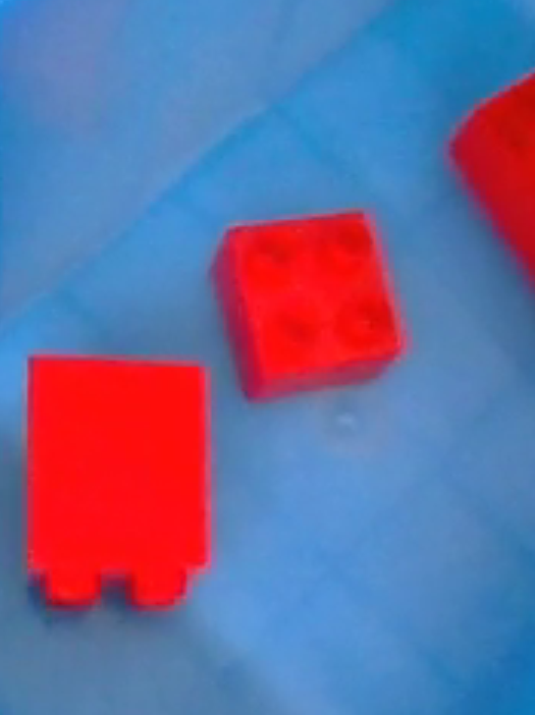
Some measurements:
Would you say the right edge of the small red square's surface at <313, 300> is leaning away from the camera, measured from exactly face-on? Yes
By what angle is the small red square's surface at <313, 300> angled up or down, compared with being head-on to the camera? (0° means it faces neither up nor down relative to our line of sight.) 12 degrees up
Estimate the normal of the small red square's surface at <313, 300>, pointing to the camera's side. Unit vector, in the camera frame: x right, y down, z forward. (0.14, -0.16, -0.98)
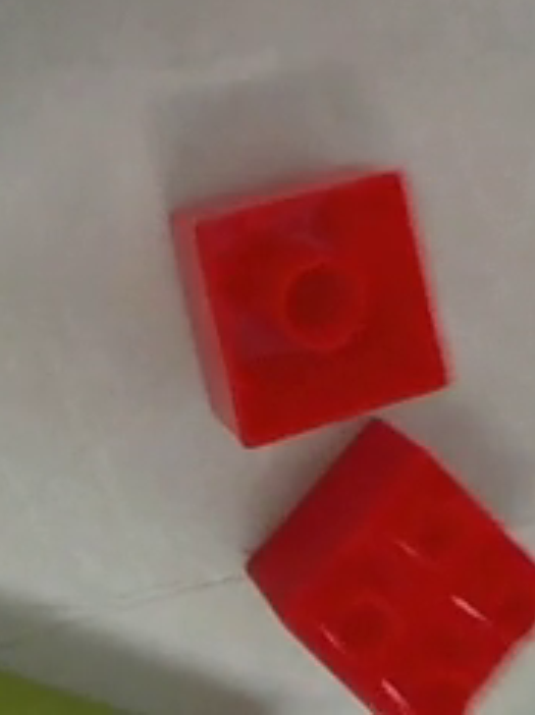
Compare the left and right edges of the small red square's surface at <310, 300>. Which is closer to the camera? Left
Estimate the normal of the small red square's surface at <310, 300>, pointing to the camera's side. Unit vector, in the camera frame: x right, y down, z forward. (0.29, 0.19, -0.94)
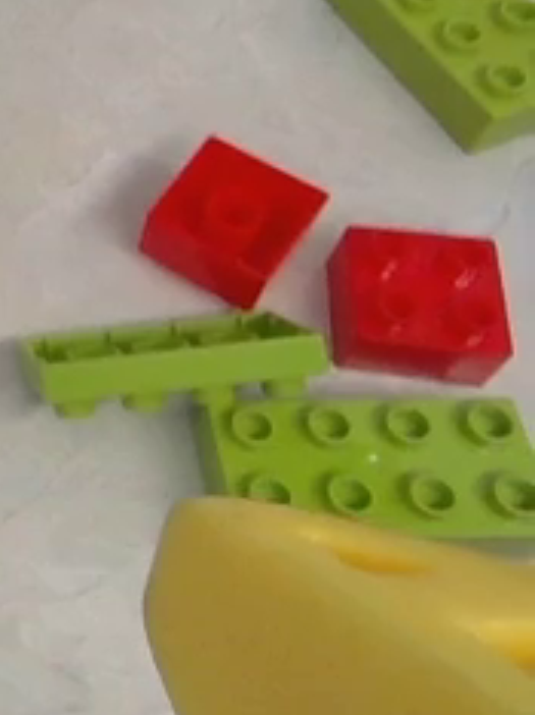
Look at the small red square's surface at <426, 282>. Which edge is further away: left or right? Right
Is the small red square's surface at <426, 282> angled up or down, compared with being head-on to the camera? Up
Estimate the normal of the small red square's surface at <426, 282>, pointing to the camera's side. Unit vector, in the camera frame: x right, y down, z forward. (0.18, -0.40, -0.90)
